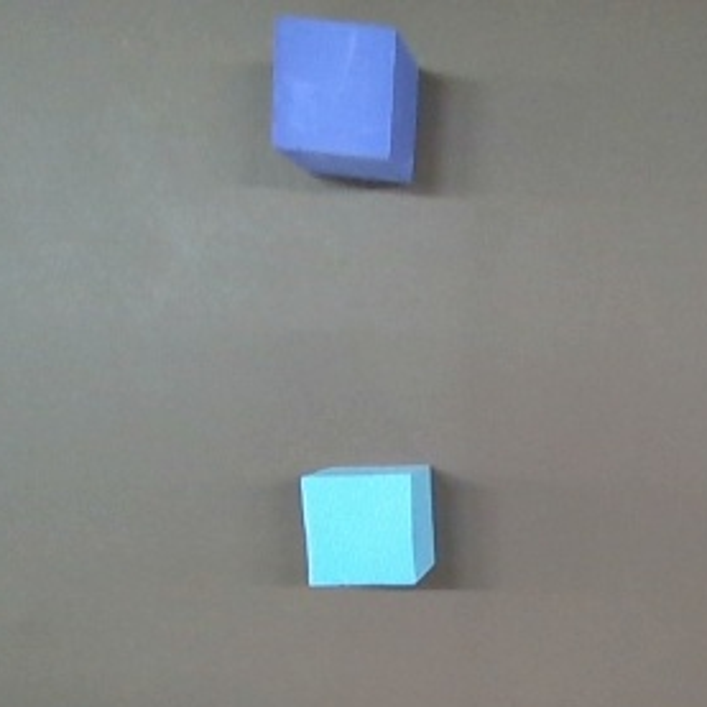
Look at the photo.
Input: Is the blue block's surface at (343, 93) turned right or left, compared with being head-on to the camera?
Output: Left.
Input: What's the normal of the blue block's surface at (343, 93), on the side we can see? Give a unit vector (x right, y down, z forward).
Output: x=-0.23, y=-0.03, z=-0.97
